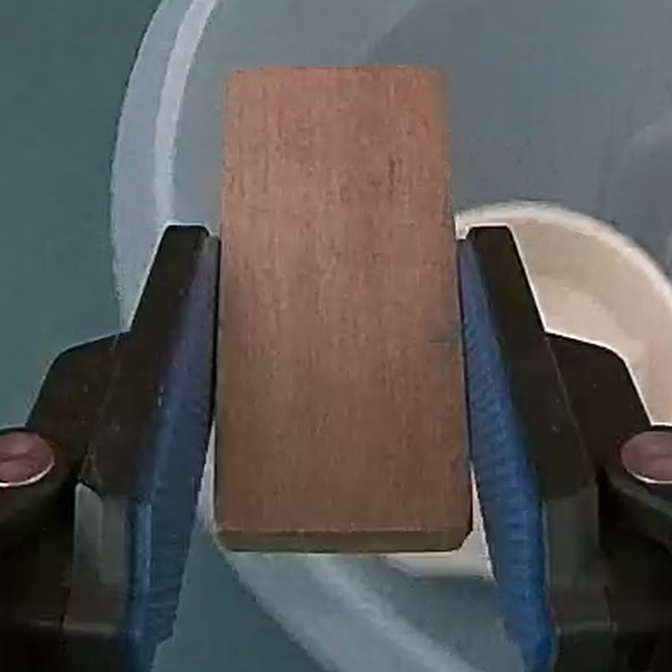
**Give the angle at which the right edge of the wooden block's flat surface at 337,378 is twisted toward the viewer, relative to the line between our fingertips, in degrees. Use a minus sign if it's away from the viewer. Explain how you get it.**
Normal (right, down, forward): x=-0.01, y=-0.24, z=-0.97
Line between the fingertips: x=1.00, y=0.00, z=0.00
Result: 1

